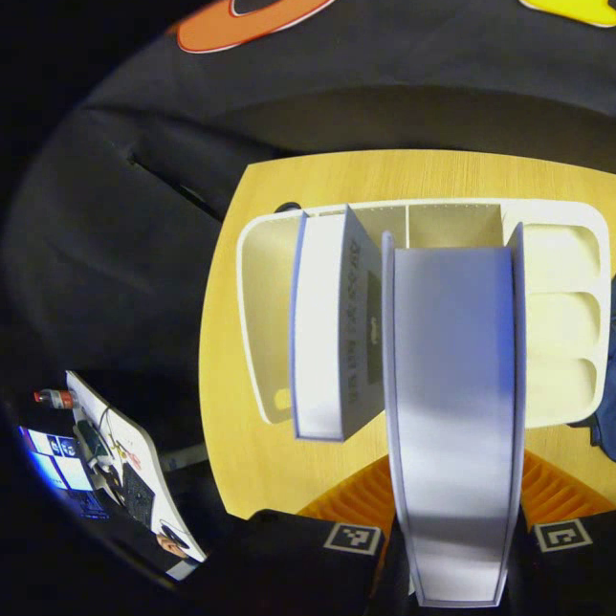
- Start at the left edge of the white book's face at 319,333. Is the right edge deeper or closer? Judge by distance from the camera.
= closer
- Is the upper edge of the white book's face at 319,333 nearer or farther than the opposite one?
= farther
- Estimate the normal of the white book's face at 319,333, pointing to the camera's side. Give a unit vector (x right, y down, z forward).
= x=-0.38, y=-0.23, z=-0.90
